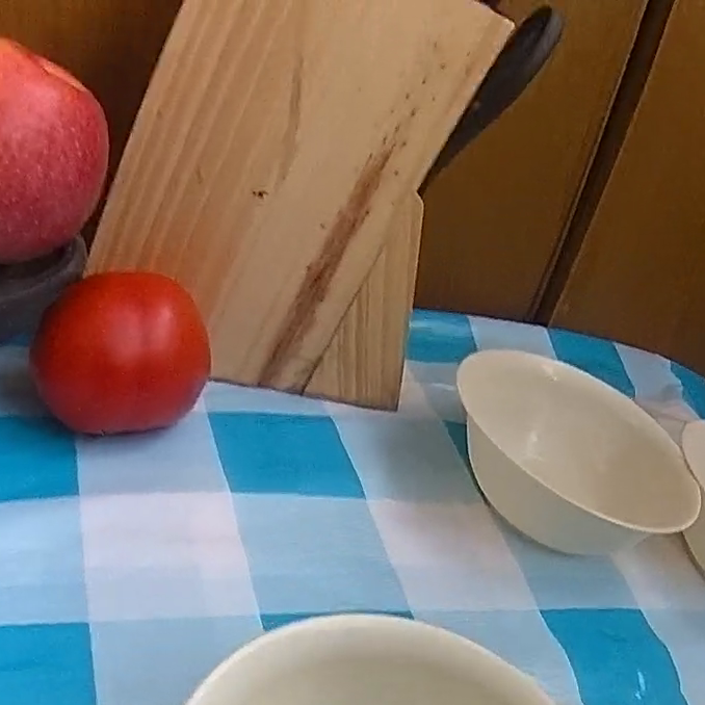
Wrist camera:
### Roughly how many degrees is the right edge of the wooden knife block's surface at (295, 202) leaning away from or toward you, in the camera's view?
Away by 2 degrees.

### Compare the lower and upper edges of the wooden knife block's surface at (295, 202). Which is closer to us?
Upper.

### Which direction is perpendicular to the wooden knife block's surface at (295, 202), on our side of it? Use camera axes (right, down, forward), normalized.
[0.09, 0.50, -0.86]

